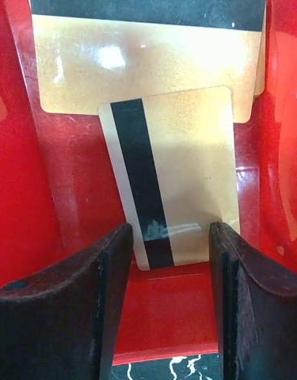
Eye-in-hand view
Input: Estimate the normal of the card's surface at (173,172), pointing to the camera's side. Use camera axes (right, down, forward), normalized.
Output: [-0.06, 0.36, -0.93]
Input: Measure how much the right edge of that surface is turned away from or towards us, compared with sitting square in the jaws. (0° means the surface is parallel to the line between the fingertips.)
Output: away from us by 1°
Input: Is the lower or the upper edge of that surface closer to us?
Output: the upper edge
